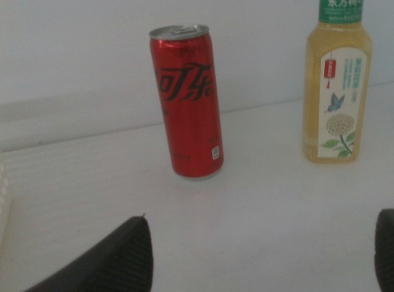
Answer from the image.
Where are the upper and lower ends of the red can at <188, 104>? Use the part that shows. <178, 25> and <198, 178>
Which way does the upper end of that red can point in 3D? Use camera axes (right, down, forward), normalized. [-0.10, -0.81, -0.58]
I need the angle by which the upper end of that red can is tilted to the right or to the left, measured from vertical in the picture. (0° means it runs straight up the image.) 8 degrees to the left
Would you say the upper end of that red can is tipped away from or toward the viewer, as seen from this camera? toward the viewer
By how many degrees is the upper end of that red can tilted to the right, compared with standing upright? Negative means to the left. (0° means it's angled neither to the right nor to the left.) 0
